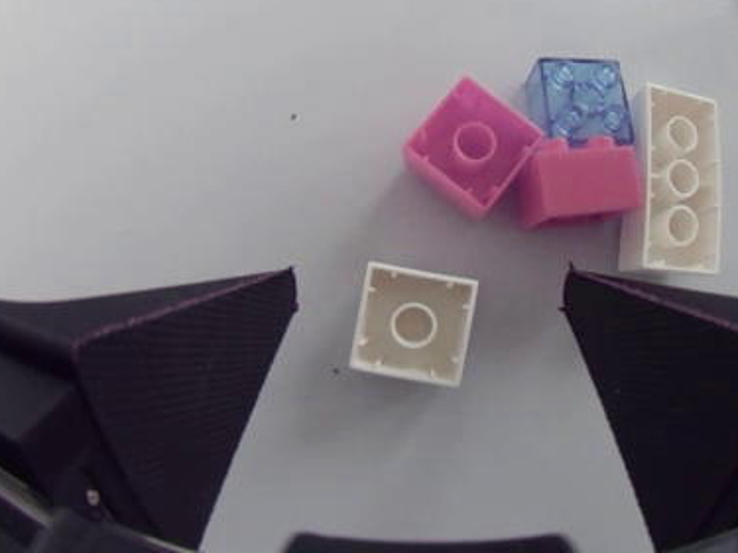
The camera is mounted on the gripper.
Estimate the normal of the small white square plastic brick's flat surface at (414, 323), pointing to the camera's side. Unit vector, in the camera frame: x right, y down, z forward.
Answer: x=-0.13, y=0.01, z=-0.99
